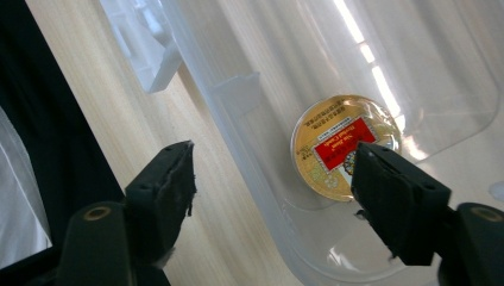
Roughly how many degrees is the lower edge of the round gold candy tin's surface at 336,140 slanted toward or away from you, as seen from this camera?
0°.
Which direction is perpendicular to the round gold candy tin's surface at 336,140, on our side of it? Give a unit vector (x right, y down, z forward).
[-0.04, 0.01, -1.00]
